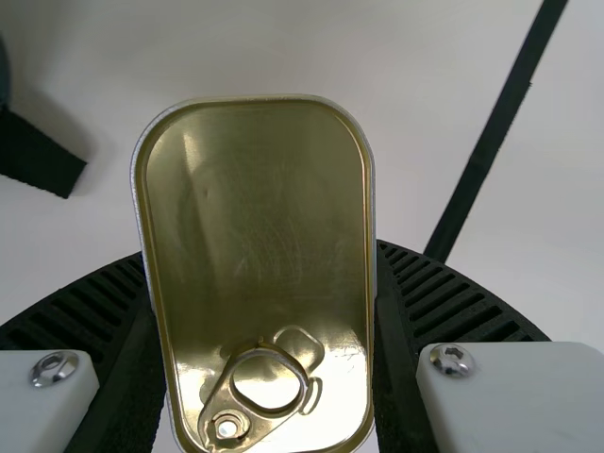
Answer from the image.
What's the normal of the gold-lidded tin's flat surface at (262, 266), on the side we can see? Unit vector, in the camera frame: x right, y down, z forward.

(0.08, 0.11, -0.99)

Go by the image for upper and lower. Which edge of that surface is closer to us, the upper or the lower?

the upper edge

